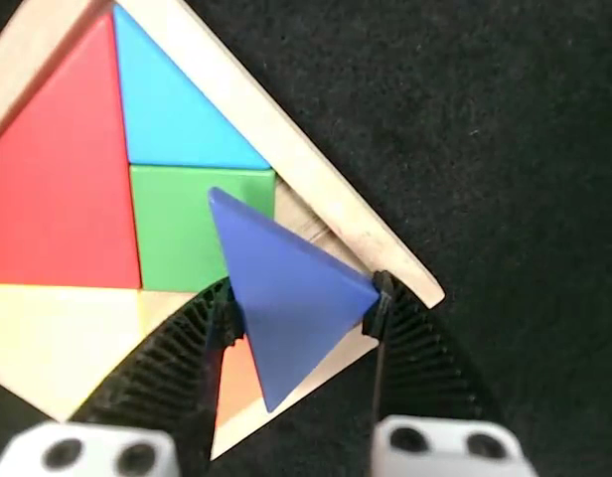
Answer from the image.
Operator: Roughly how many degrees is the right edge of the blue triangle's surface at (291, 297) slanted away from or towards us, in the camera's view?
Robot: Towards by 2°.
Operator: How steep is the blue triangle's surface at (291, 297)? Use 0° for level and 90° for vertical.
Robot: 4°.
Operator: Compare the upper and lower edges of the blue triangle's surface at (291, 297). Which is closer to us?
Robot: Upper.
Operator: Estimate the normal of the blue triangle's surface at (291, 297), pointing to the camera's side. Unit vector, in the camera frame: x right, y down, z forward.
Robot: (-0.01, 0.44, -0.90)
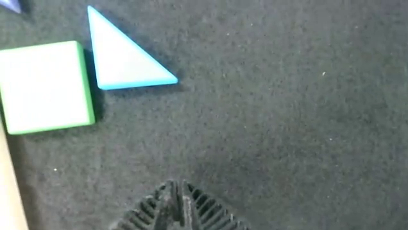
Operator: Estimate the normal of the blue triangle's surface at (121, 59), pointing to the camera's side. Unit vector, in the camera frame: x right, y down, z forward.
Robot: (0.07, -0.04, -1.00)
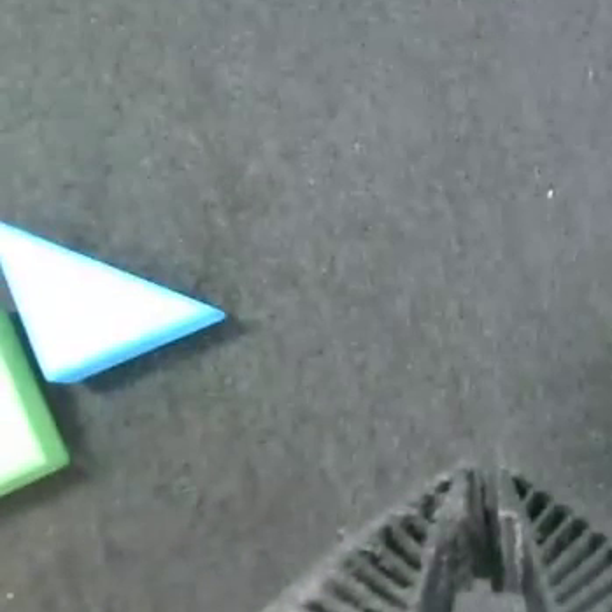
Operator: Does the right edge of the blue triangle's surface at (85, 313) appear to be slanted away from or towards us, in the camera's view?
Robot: Towards.
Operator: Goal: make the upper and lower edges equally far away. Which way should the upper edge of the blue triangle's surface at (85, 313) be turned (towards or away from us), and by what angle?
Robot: Turn it towards us by 10°.
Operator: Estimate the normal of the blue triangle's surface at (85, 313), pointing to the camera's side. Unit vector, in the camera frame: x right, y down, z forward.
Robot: (-0.28, -0.17, -0.94)
